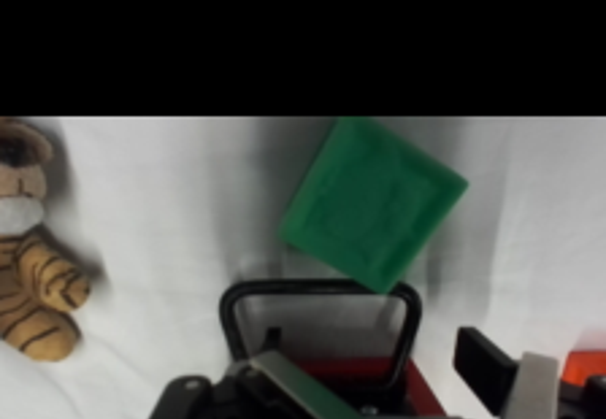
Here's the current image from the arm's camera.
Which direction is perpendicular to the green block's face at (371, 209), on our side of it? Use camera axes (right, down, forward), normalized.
[-0.07, 0.13, -0.99]

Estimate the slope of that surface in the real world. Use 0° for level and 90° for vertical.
5 degrees

